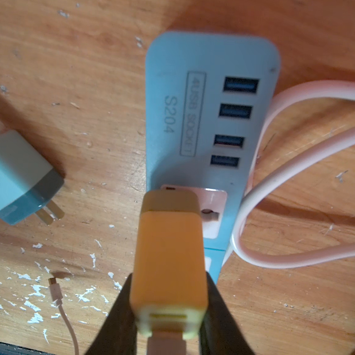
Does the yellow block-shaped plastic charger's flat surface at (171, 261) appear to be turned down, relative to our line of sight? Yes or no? no
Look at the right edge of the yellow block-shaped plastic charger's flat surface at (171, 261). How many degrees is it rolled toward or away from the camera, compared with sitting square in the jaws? 1 deg toward the camera
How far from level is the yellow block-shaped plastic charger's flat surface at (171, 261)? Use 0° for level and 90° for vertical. 73 deg
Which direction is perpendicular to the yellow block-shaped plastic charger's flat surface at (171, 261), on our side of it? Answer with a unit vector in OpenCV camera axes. (0.01, -0.62, -0.79)
